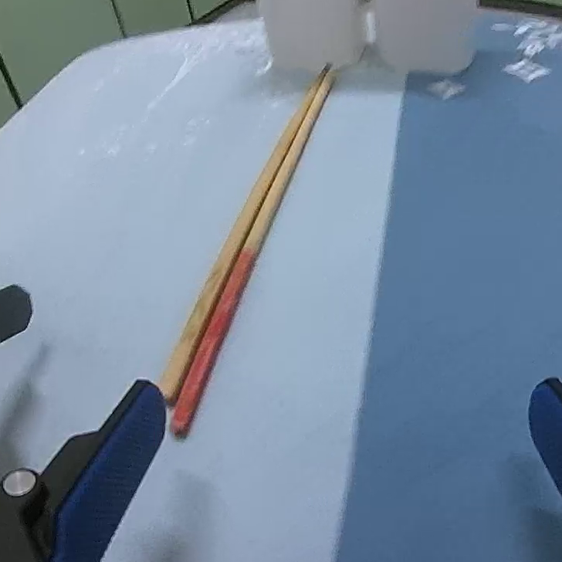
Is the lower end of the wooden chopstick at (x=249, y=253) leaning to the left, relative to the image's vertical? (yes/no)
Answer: yes
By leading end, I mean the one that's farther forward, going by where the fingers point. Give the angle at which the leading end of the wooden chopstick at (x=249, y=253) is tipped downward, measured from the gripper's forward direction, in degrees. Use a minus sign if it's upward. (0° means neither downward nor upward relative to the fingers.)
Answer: -35
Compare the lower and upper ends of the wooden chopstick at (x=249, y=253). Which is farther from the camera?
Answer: the upper end
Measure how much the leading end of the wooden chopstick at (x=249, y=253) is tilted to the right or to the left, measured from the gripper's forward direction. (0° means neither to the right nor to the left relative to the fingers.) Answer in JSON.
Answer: {"direction": "right", "degrees": 14}
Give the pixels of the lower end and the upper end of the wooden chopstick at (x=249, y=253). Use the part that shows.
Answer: (x=175, y=436) and (x=333, y=73)
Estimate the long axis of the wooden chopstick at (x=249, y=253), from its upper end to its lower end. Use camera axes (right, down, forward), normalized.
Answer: (-0.28, 0.78, -0.56)
